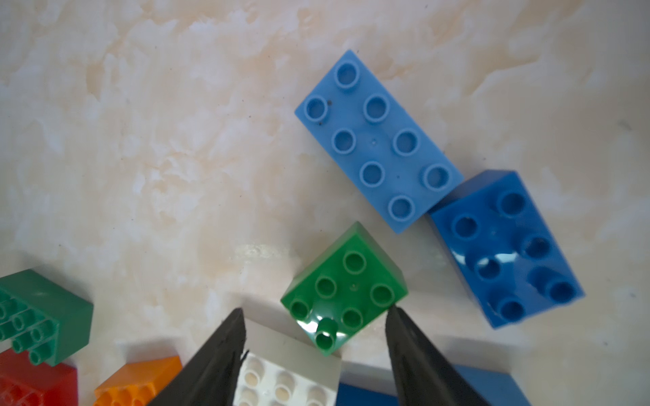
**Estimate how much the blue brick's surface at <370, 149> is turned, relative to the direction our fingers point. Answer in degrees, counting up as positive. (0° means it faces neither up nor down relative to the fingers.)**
19

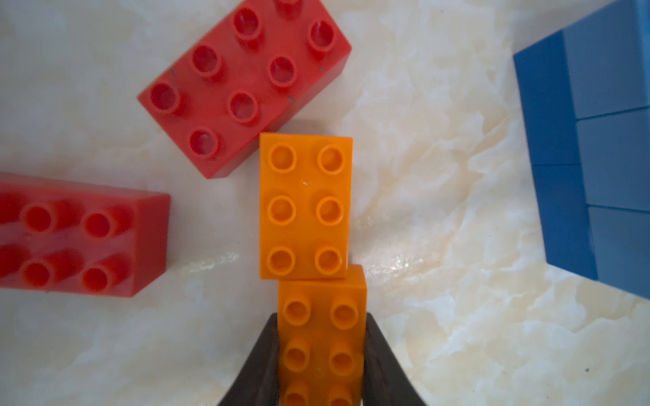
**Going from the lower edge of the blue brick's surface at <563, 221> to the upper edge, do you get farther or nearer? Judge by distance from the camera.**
nearer

